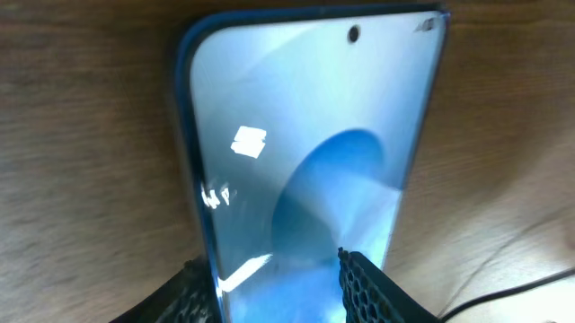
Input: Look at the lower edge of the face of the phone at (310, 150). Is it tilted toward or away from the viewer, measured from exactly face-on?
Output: away from the viewer
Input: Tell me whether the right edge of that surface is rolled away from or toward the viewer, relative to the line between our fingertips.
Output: away from the viewer
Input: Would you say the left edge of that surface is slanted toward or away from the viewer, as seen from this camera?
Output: toward the viewer
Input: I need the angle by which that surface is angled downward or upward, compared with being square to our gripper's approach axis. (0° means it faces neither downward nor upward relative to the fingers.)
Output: 3 deg downward
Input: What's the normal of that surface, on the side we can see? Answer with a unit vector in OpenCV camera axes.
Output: (0.44, 0.44, -0.78)
